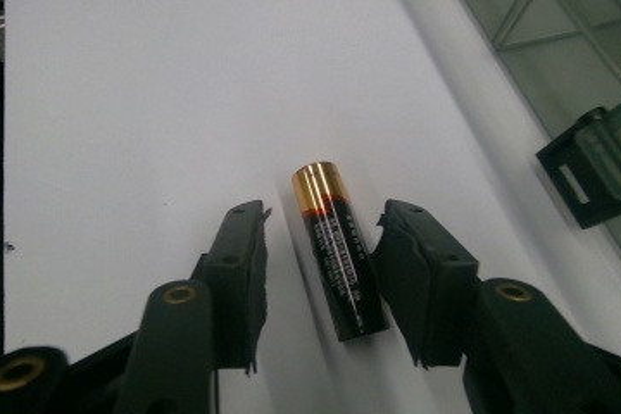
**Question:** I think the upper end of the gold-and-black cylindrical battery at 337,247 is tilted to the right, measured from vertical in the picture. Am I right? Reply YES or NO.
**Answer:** NO

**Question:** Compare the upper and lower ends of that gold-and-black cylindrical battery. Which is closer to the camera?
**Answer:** Lower

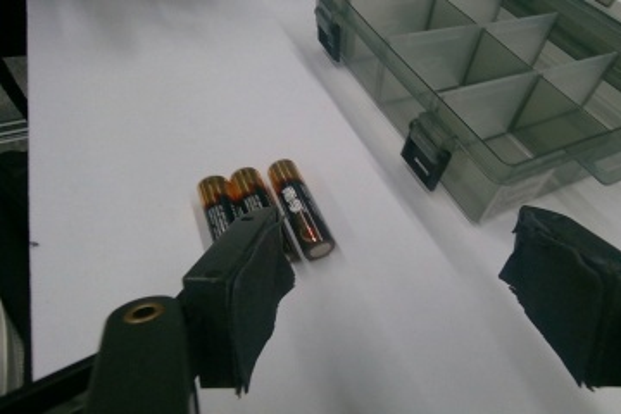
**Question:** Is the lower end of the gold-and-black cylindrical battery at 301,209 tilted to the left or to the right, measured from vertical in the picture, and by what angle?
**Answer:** Right by 25°

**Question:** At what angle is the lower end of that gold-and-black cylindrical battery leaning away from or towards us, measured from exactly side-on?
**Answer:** Towards by 36°

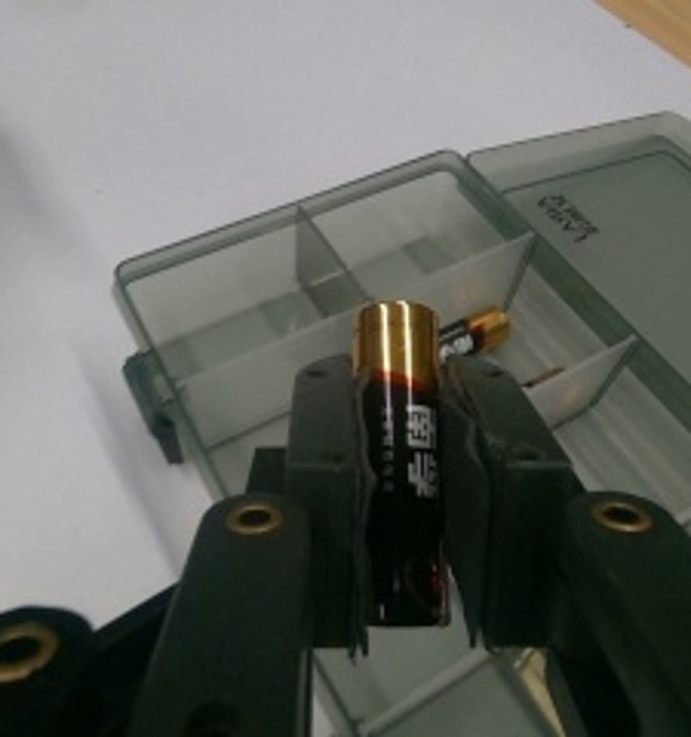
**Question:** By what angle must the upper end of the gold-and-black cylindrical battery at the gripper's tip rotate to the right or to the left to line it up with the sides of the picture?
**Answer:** Turn it right by 2°

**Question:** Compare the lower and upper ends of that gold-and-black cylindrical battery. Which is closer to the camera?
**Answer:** Lower

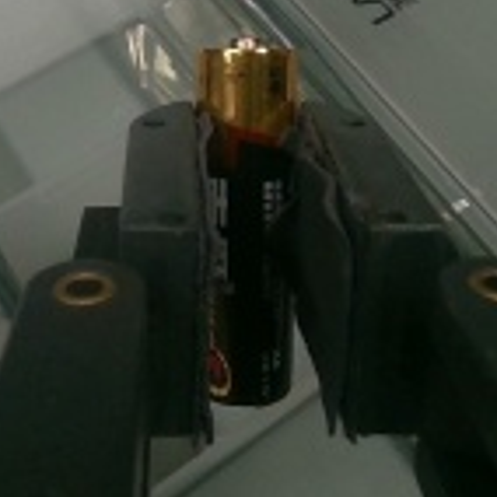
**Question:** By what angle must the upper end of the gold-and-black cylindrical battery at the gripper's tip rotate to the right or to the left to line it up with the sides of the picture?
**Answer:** Turn it right by 3°

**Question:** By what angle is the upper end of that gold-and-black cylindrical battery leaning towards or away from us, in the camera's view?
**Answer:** Towards by 3°

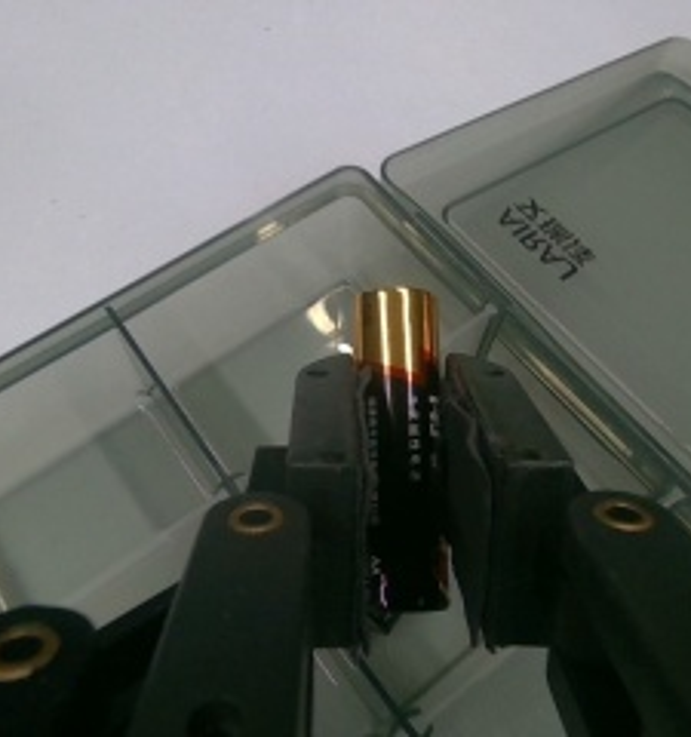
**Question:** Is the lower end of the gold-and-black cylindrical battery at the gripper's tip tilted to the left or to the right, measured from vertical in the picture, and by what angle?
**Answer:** Right by 2°

